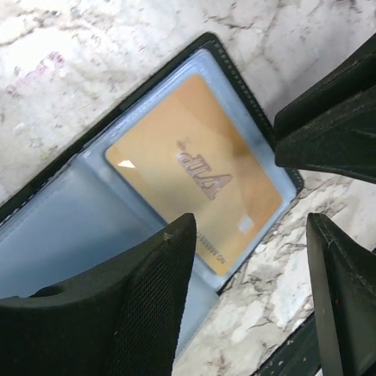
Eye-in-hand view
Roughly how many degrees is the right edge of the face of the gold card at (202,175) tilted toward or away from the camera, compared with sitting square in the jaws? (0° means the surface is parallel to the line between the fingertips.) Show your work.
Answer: Normal (right, down, forward): x=0.50, y=0.14, z=-0.86
Line between the fingertips: x=0.98, y=0.00, z=-0.20
Result: away by 41°
